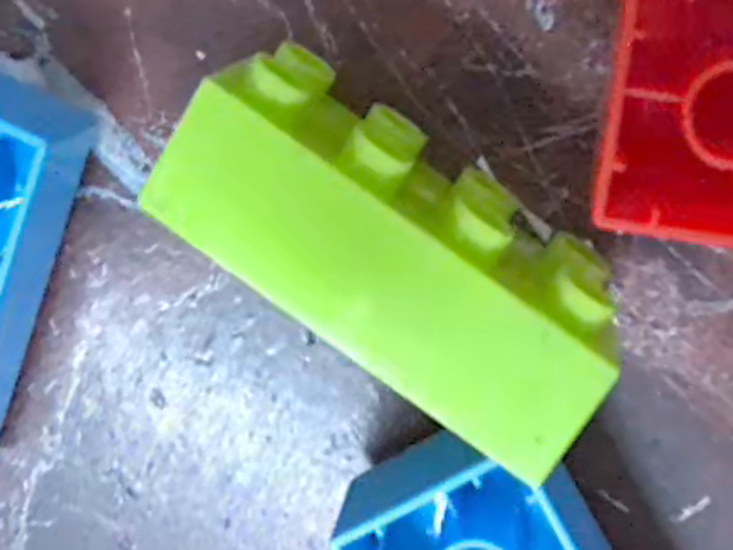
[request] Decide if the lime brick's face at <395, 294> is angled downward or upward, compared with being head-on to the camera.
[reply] down
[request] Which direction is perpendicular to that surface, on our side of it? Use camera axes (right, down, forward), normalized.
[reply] x=-0.13, y=0.29, z=-0.95
